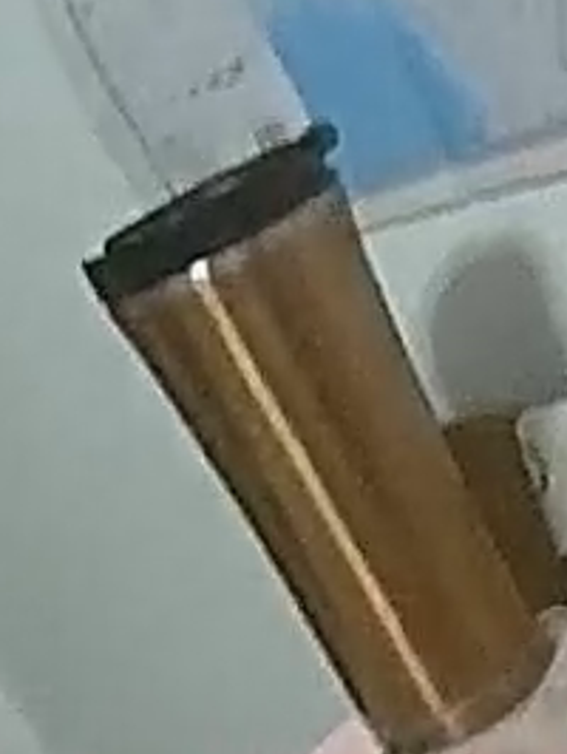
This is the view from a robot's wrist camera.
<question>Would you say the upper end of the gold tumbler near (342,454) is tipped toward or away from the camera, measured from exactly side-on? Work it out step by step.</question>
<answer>Ends: upper (199,183); lower (488,725)
Axis, lower to upper (right, down, forward): (-0.46, -0.85, -0.24)
Result: Toward</answer>
